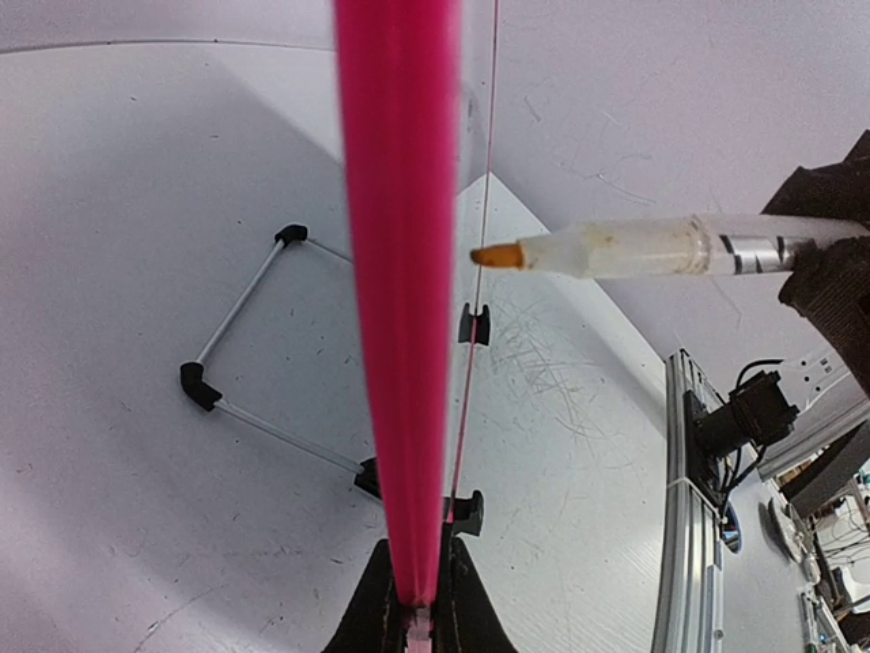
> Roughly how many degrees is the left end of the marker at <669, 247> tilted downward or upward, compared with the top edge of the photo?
4 degrees down.
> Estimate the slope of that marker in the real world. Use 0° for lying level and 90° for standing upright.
40 degrees.
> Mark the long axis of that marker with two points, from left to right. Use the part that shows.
<471, 264> and <869, 236>
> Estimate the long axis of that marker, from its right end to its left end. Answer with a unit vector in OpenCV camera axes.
x=-0.99, y=0.11, z=0.00
